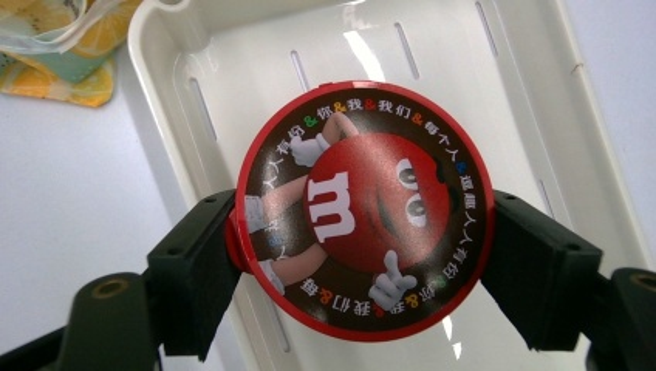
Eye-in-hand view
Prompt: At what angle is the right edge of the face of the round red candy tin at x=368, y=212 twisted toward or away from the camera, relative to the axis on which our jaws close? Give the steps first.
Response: Normal (right, down, forward): [0.07, -0.16, -0.98]
Line between the fingertips: [1.00, 0.01, 0.01]
Result: away by 4°

